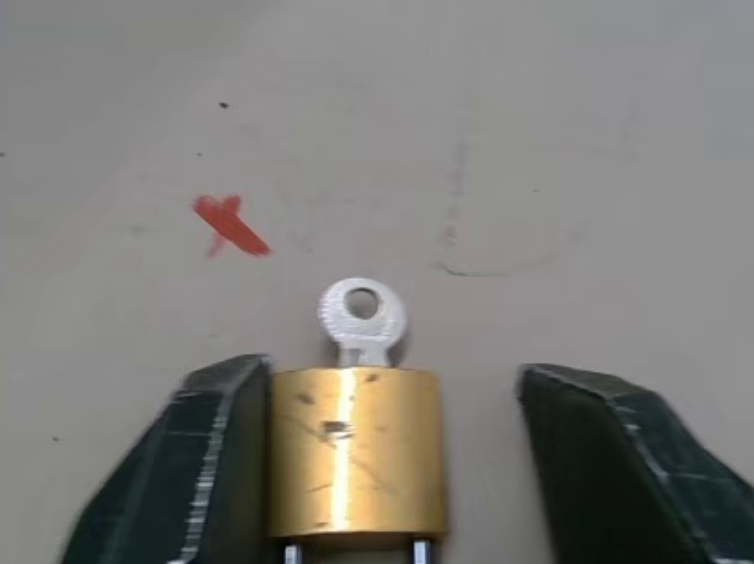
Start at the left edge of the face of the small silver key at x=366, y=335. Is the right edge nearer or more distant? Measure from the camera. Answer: More distant
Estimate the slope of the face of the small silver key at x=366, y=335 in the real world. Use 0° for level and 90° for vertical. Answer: 5 deg
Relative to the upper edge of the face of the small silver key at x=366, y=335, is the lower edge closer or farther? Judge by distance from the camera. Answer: Closer
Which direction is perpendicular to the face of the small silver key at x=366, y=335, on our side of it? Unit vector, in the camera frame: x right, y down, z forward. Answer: [0.16, -0.57, -0.80]
